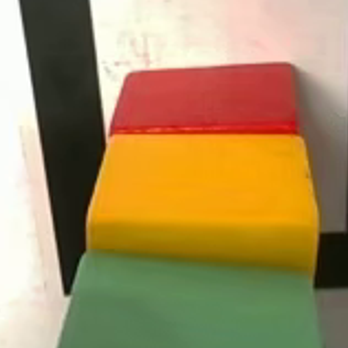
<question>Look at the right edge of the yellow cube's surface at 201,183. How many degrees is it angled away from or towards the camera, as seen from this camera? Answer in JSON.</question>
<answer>{"direction": "none", "degrees": 0}</answer>
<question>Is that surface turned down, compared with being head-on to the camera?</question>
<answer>no</answer>
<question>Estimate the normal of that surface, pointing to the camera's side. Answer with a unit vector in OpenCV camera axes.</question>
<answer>x=-0.02, y=-0.89, z=-0.45</answer>
